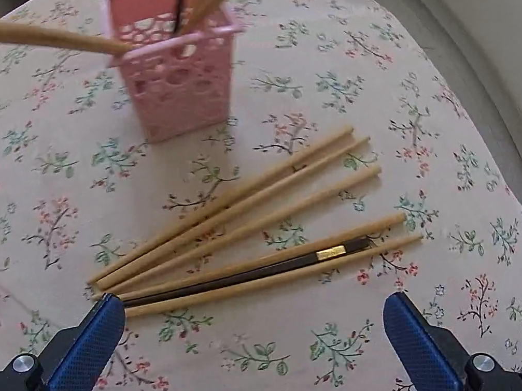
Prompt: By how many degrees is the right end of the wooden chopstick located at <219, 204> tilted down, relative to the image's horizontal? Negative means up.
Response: -31

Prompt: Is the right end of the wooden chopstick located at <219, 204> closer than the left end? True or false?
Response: false

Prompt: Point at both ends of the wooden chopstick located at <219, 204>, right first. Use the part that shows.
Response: <352, 127> and <88, 283>

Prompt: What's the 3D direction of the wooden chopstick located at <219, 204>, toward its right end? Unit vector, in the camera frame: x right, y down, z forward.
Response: [0.83, -0.50, 0.25]

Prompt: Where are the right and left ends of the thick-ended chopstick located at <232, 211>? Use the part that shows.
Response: <367, 137> and <99, 287>

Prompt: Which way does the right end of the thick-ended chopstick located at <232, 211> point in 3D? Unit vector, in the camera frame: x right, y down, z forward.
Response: [0.84, -0.47, 0.26]

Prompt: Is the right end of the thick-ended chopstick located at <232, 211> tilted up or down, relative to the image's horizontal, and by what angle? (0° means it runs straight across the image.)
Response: 29° up

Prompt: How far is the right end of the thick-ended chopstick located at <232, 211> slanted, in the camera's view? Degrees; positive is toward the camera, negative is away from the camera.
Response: -12

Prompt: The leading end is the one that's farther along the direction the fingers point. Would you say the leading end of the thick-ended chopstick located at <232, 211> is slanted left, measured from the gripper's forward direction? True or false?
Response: false

